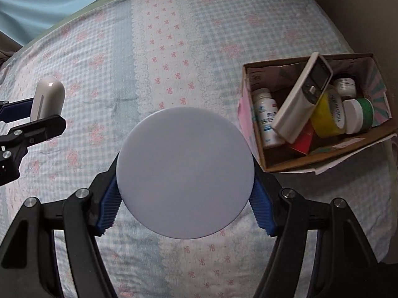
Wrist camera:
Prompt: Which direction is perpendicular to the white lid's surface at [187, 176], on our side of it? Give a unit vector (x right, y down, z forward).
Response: [0.02, 0.01, -1.00]

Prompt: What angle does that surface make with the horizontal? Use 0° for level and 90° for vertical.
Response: 12°

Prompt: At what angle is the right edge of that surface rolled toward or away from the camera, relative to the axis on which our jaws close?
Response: Toward by 3°

